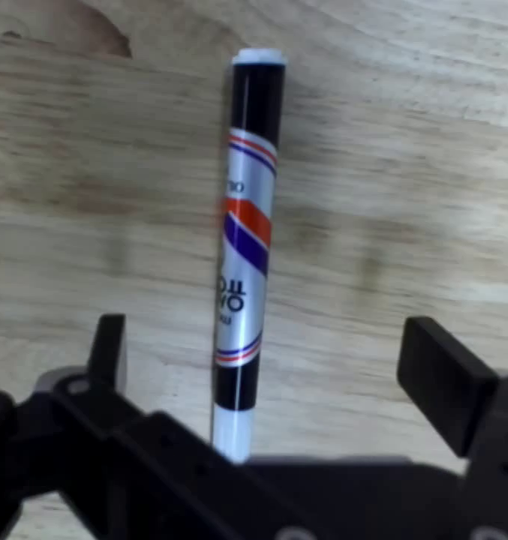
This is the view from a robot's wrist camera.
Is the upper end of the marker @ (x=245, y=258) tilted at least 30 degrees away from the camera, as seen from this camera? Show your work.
Ends: upper (x=261, y=49); lower (x=231, y=461)
Axis, lower to upper (right, down, forward): (0.07, -0.97, -0.24)
Result: Nope
